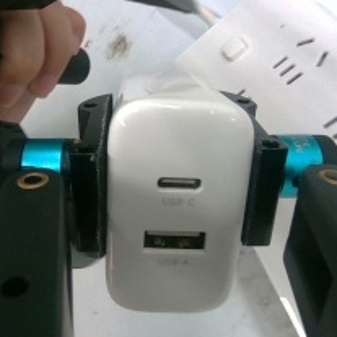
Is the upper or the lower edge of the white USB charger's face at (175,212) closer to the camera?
upper
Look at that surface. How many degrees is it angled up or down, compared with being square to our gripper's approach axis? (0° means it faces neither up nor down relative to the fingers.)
4° up
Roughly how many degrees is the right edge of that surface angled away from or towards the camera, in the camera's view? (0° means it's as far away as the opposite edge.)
6° away
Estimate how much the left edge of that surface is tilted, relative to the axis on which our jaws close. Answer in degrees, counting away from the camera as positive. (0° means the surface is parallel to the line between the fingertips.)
1
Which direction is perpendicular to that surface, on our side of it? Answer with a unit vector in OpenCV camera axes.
x=0.08, y=0.31, z=-0.95
